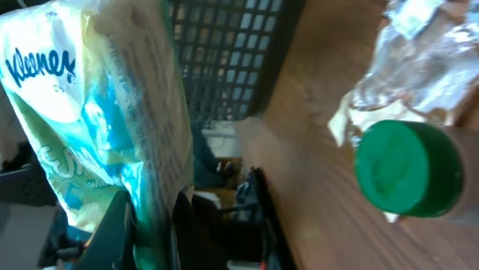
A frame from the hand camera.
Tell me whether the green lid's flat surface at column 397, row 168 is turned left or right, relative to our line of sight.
Left.
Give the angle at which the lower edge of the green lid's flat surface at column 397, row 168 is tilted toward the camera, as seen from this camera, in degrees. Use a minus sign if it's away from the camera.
5
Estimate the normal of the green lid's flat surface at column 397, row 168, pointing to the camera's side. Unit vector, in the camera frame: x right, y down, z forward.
(-0.93, -0.12, -0.36)
